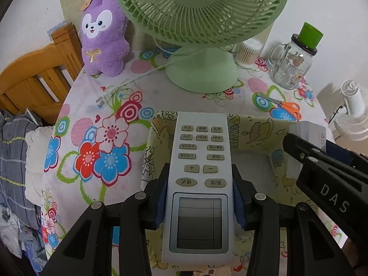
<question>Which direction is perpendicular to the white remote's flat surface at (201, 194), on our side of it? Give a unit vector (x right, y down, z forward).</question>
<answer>[-0.04, -0.56, -0.83]</answer>
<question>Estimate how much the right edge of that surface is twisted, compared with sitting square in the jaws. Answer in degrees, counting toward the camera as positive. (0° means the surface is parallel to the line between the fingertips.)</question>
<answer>-2</answer>
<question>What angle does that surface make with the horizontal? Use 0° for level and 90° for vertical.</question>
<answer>9°.</answer>
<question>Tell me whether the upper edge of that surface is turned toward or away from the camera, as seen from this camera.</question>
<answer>Away.</answer>
